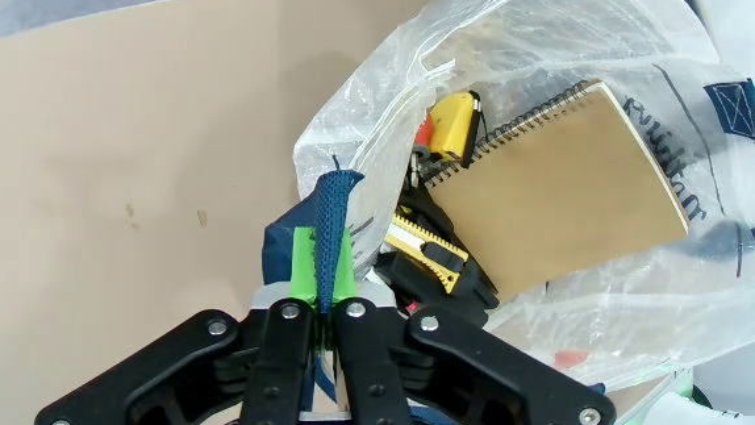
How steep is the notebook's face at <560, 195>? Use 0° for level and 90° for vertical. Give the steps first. Normal (right, down, forward): x=-0.55, y=0.64, z=-0.55
Up: x=0.35, y=0.00, z=-0.94
Result: 72 deg.
